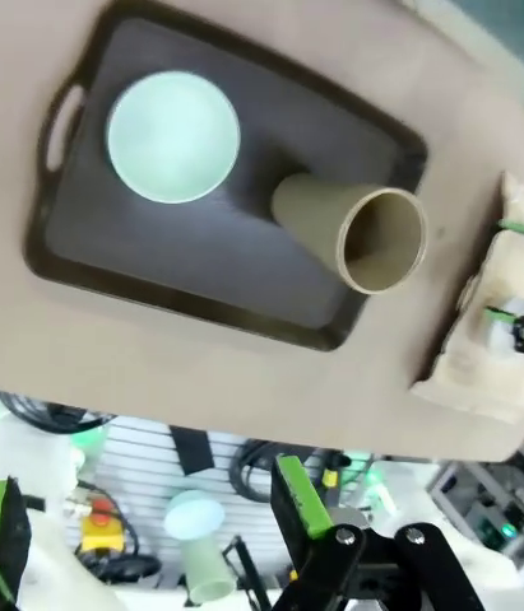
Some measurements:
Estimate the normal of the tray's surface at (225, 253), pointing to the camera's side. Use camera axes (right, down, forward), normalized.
(0.35, 0.39, -0.85)
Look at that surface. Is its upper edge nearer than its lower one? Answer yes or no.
yes
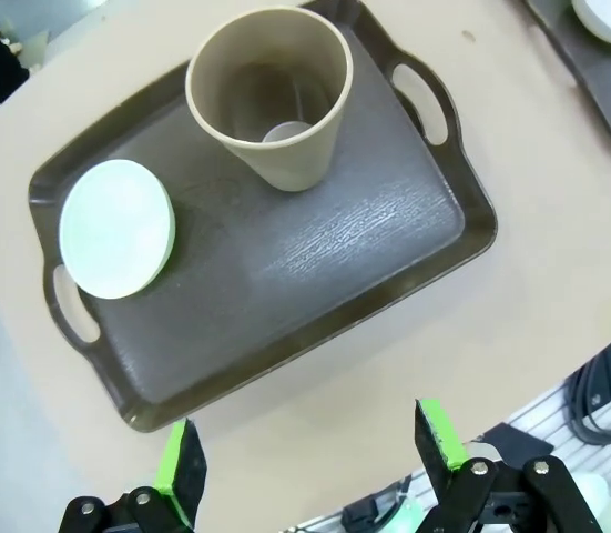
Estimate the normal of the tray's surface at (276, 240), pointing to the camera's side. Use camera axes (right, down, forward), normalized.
(-0.07, -0.01, -1.00)
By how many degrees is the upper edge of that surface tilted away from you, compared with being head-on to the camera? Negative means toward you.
4
